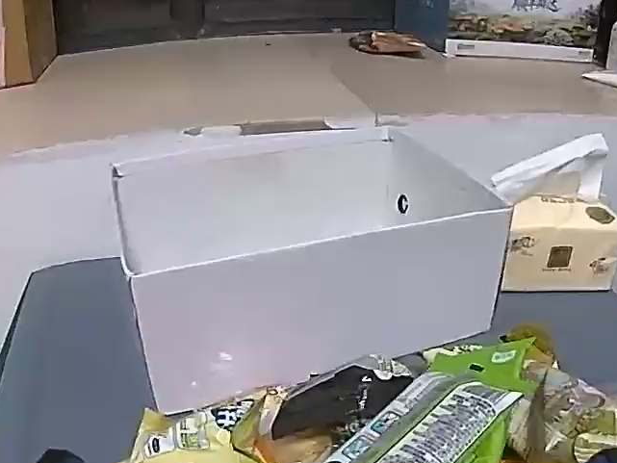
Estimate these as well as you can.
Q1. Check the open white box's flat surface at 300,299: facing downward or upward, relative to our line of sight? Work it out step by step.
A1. Normal (right, down, forward): [0.35, 0.45, -0.82]
Result: downward

